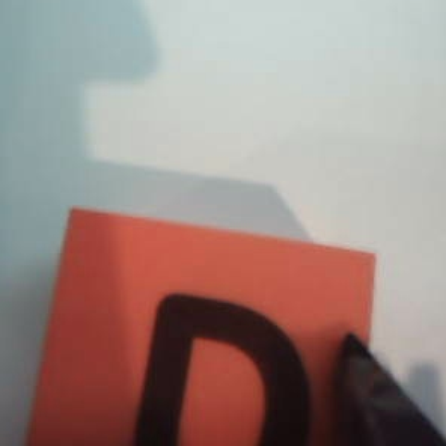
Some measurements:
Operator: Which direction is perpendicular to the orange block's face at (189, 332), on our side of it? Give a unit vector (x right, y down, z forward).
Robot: [0.01, -0.11, -0.99]
